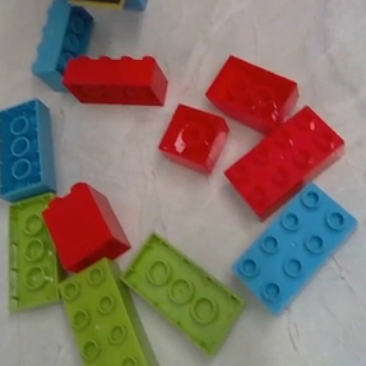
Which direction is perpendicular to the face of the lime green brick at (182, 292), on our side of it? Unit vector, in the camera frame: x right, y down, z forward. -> (-0.24, -0.31, -0.92)
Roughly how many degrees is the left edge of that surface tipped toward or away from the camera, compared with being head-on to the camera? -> Away from the camera by 14°
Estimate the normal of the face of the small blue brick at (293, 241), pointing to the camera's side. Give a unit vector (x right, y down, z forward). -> (-0.25, -0.29, -0.92)
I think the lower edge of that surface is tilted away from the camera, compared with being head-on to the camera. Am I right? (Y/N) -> N
